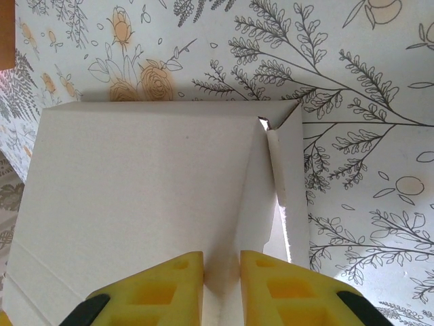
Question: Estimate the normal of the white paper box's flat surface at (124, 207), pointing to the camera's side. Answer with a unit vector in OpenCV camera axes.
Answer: (-0.59, -0.13, -0.80)

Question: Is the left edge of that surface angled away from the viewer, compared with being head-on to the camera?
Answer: yes

